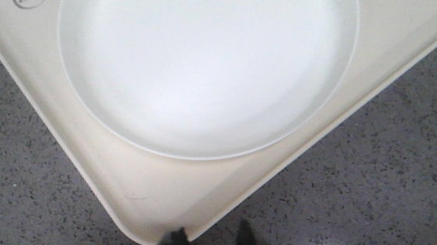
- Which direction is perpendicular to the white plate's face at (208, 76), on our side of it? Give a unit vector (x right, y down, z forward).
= (-0.09, -0.36, -0.93)
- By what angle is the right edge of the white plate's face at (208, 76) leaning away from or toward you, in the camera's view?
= 7° toward.
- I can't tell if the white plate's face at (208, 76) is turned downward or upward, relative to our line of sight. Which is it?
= Up.
